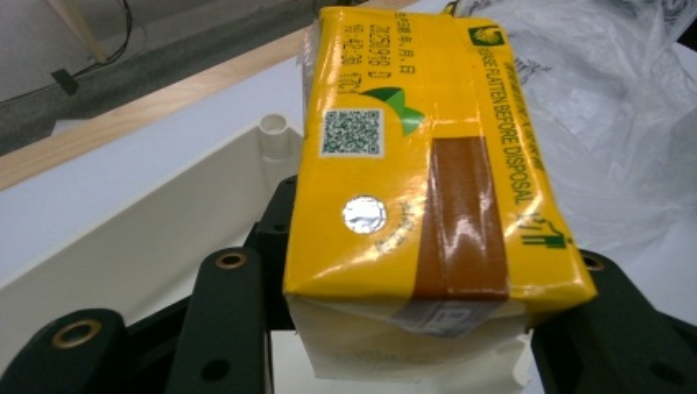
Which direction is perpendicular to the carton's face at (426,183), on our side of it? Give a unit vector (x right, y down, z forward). (0.02, -0.47, -0.88)
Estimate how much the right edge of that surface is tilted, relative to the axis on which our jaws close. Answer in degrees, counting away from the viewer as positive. 1
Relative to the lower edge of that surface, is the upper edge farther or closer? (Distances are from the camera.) farther
